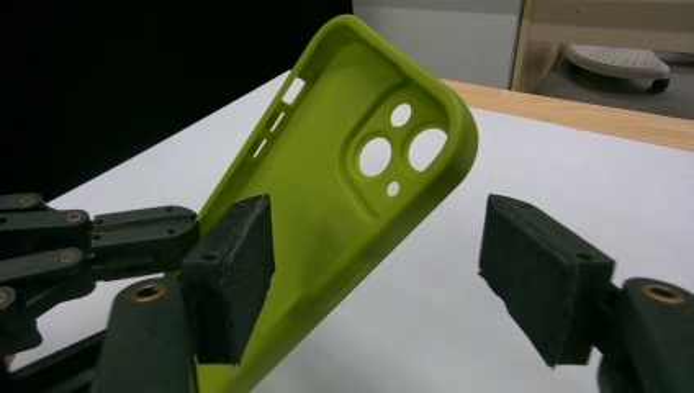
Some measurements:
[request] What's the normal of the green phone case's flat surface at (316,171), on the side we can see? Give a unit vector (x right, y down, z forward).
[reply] [-0.65, -0.15, -0.75]
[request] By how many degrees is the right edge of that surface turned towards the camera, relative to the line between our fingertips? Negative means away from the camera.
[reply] 41
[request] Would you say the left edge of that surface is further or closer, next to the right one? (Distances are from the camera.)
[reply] Further
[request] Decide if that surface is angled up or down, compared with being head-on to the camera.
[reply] Up
